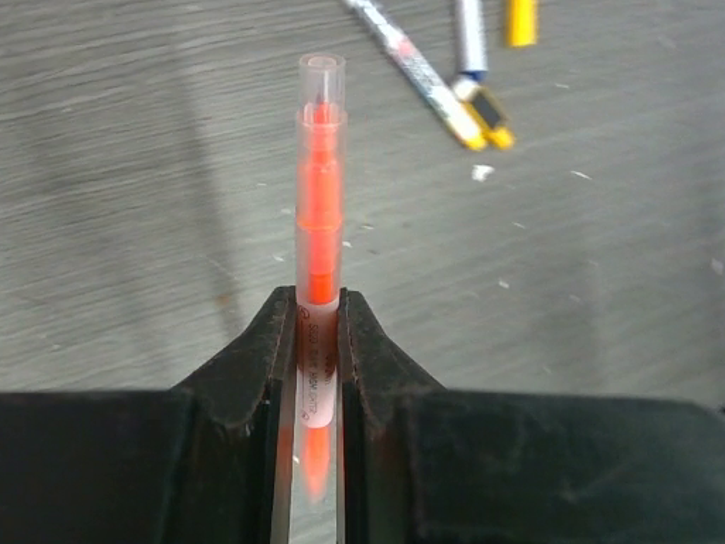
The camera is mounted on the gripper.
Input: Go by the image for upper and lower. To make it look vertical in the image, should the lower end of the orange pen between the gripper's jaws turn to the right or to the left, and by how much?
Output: turn it to the right by 1°
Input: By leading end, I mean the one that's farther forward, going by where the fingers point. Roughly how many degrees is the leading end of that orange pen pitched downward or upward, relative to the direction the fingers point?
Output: upward by 64°
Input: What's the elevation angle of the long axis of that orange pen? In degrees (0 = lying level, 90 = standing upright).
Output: 18°
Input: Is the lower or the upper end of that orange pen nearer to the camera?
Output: the upper end
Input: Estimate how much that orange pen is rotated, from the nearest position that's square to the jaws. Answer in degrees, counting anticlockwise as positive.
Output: 0
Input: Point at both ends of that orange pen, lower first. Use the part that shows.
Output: (316,498) and (321,55)
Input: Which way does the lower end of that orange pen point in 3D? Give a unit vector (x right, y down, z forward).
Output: [-0.05, 0.88, 0.47]
